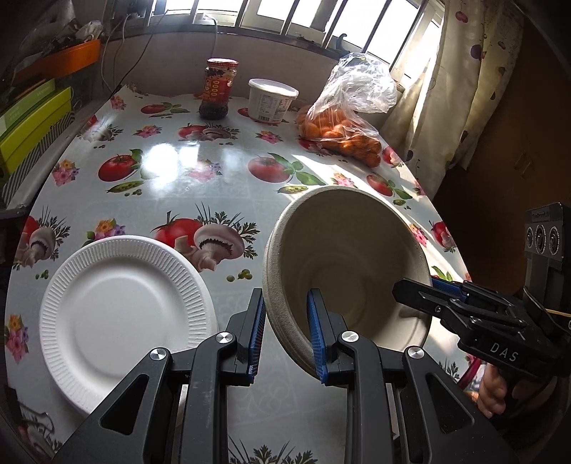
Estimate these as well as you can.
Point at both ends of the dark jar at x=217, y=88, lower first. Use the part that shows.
x=212, y=119 and x=223, y=58
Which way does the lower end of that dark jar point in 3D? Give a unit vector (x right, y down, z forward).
(-0.27, 0.62, 0.73)
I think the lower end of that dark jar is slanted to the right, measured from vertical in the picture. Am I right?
no
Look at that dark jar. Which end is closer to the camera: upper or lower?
the upper end
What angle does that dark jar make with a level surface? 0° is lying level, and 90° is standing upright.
89°
